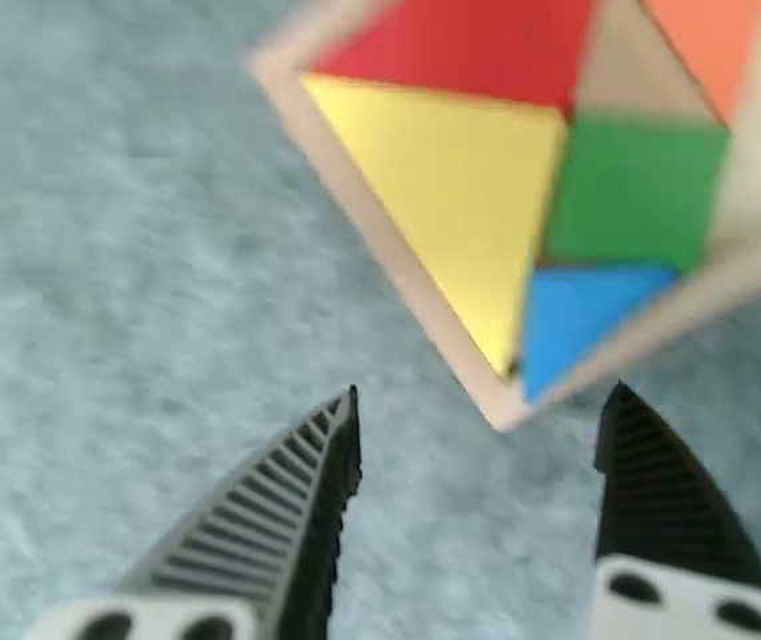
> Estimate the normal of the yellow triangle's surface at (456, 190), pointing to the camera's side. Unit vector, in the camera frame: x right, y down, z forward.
(-0.28, 0.18, -0.94)
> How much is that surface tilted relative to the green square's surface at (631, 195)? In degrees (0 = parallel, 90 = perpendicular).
2 degrees.
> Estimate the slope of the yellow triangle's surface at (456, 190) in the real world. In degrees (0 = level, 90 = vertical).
1 degree.
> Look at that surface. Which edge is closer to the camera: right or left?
The right edge.
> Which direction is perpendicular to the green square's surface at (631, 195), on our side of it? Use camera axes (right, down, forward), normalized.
(-0.24, 0.18, -0.95)
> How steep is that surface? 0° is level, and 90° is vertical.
2 degrees.
